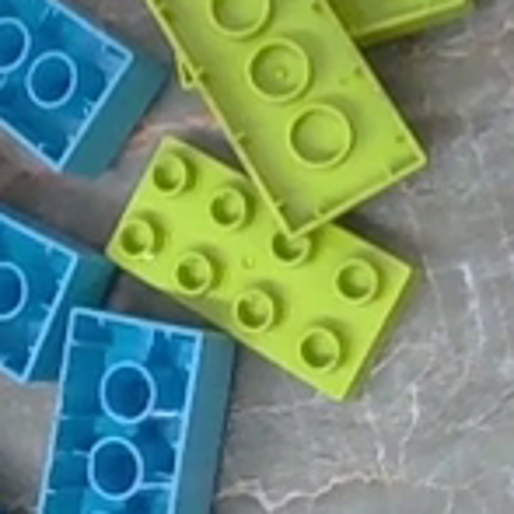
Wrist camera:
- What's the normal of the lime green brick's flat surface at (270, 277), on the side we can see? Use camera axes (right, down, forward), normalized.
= x=-0.35, y=-0.10, z=-0.93
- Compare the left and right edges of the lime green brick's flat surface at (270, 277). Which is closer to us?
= the right edge
